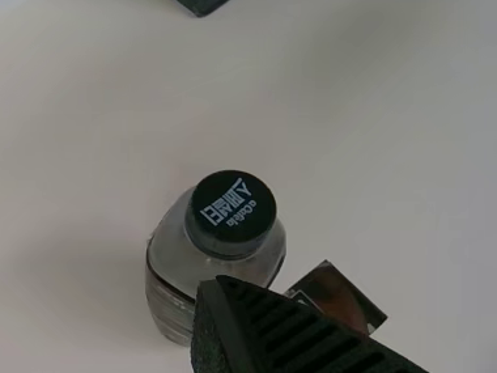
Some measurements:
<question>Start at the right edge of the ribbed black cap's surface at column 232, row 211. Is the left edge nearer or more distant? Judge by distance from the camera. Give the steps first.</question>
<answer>Normal (right, down, forward): [0.20, -0.48, -0.85]
Result: nearer</answer>
